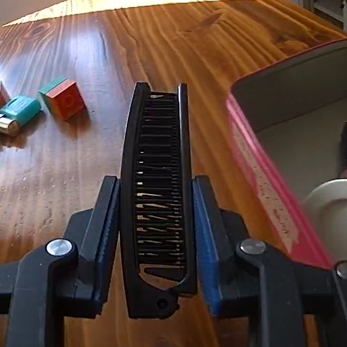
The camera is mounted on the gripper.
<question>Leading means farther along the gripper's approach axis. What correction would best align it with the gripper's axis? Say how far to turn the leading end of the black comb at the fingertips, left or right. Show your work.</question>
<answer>Ends: upper (157, 82); lower (160, 318)
Axis, lower to upper (right, down, forward): (-0.04, -0.89, 0.45)
Fingers: (-0.06, -0.46, 0.89)
Result: 0°</answer>
